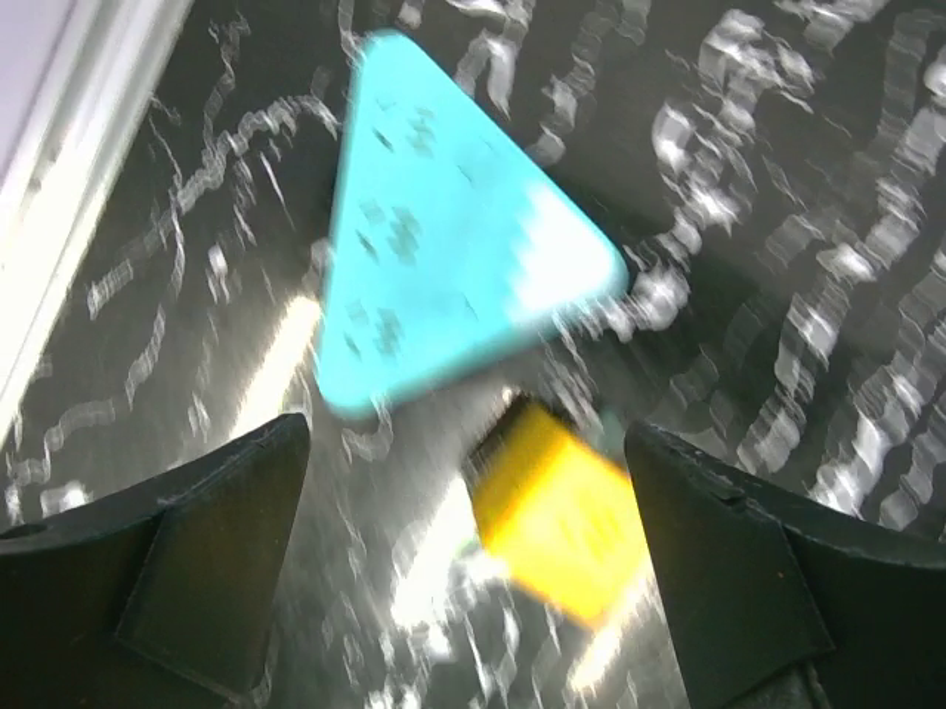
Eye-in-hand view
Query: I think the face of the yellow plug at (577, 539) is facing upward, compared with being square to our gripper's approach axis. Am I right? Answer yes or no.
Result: Yes.
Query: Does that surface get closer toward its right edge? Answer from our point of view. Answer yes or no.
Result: No.
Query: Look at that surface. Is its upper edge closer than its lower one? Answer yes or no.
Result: Yes.
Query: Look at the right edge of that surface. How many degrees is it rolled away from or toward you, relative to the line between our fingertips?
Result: 6 degrees away from me.
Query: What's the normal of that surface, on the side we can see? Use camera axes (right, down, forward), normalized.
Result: (0.11, 0.16, -0.98)
